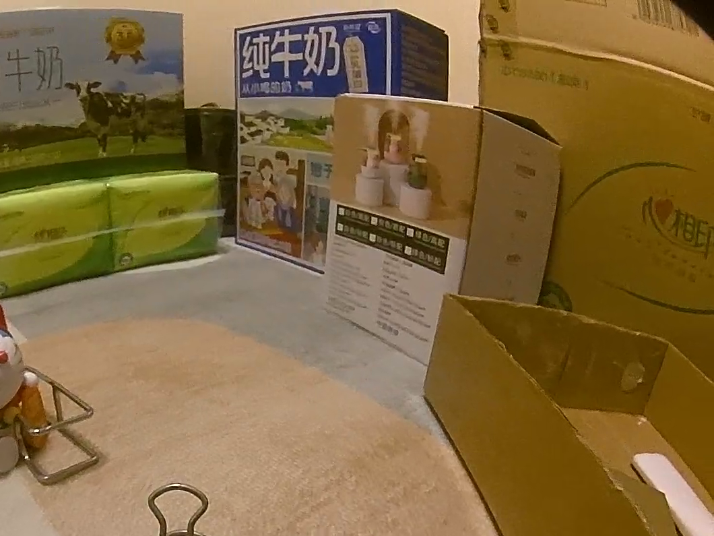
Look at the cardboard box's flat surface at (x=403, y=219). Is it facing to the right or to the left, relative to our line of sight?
to the left
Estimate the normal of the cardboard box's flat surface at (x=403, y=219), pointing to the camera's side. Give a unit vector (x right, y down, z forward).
(-0.70, 0.07, -0.71)
